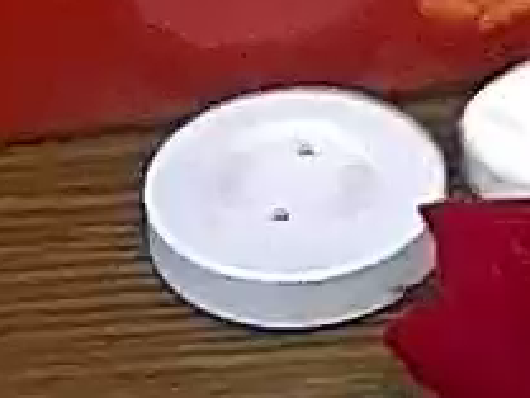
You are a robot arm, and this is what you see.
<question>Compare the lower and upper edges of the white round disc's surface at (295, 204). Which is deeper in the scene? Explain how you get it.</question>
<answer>Normal (right, down, forward): [-0.07, -0.75, -0.66]
Result: the upper edge</answer>
